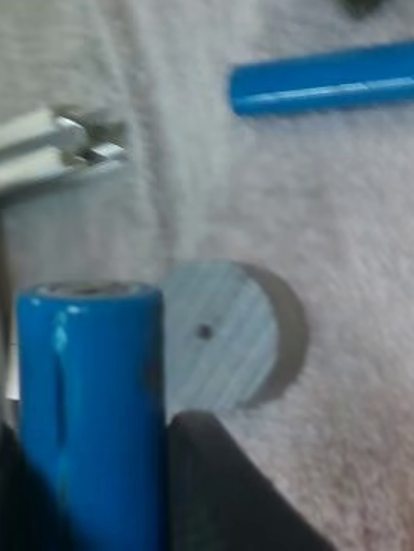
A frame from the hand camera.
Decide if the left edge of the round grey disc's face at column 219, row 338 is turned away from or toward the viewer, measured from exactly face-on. Away from the viewer
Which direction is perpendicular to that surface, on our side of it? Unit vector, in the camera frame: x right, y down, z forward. [-0.41, -0.03, -0.91]
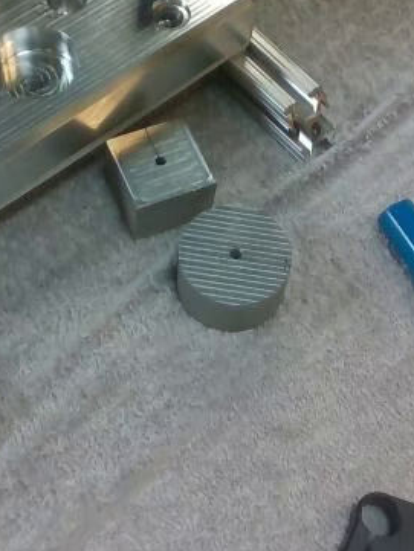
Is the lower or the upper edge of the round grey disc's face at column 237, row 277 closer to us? The lower edge
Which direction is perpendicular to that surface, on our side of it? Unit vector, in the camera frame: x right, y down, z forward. [0.04, -0.45, -0.89]
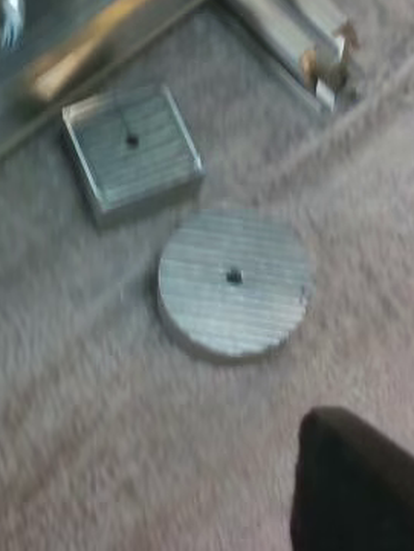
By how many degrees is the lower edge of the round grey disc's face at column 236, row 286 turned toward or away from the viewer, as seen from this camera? Toward the viewer by 13°
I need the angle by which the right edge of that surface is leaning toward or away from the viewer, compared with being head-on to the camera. Away from the viewer by 6°
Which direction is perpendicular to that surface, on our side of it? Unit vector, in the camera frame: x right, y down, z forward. [0.07, -0.23, -0.97]
